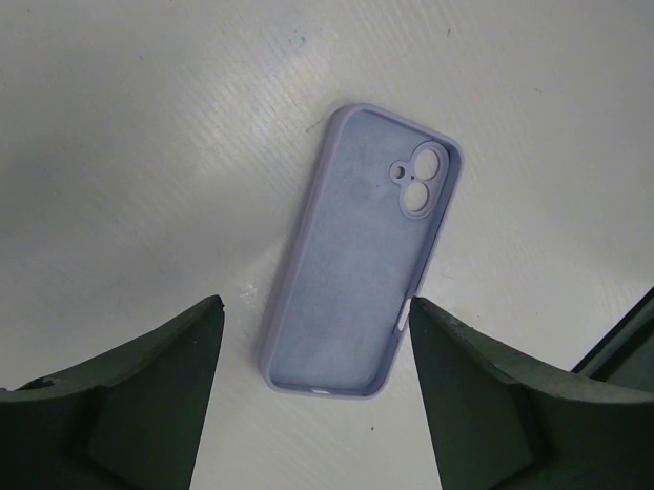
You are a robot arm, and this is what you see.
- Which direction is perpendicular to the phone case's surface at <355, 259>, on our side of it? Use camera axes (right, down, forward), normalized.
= [0.36, 0.24, -0.90]
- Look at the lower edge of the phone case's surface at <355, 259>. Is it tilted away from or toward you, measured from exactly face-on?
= Away.
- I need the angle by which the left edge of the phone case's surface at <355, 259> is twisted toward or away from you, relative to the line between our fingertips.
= Toward by 21°.
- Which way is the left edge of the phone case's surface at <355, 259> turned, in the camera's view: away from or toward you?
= Toward.
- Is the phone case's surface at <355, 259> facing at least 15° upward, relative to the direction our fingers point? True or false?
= True.
